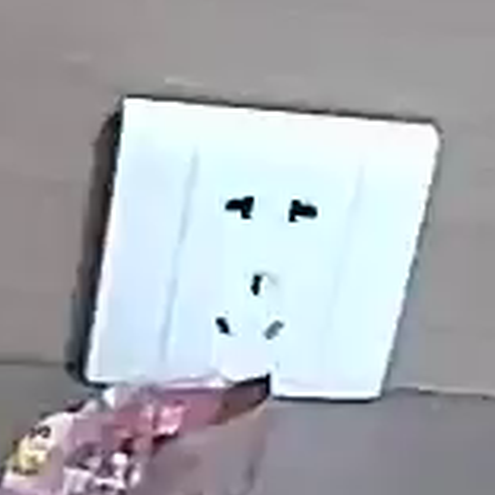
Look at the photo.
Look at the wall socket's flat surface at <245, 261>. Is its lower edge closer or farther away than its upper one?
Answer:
Farther away.
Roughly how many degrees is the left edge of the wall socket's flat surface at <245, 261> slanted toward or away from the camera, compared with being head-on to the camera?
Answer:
8 degrees toward.
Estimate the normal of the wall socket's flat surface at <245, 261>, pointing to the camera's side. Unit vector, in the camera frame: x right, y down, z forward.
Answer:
x=0.12, y=0.47, z=-0.88
